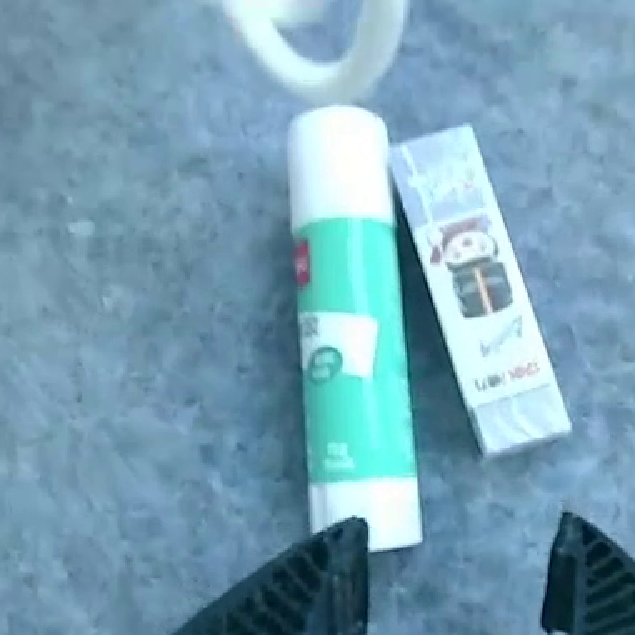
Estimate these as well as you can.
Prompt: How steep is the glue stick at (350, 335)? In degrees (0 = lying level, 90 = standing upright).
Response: 3 degrees

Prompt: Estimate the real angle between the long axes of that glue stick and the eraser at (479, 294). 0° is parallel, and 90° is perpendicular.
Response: 13 degrees

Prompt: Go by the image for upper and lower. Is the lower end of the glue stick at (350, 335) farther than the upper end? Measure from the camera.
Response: no

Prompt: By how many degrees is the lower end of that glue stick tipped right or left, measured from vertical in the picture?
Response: 4 degrees right

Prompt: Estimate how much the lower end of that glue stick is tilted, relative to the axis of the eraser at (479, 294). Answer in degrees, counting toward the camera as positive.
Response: -6

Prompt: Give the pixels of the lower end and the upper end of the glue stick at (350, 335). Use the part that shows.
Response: (365, 551) and (334, 107)

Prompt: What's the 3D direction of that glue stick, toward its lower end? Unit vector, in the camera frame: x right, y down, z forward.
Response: [0.06, 0.98, -0.21]

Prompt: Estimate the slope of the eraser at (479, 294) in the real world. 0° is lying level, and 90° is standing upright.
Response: 0 degrees

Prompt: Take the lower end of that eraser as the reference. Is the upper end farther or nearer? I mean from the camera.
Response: farther

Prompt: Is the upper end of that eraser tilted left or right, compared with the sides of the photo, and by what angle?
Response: 17 degrees left

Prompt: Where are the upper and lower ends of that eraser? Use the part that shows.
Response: (428, 132) and (527, 447)

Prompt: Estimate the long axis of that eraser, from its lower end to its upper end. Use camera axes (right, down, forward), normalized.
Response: [-0.24, -0.92, 0.31]

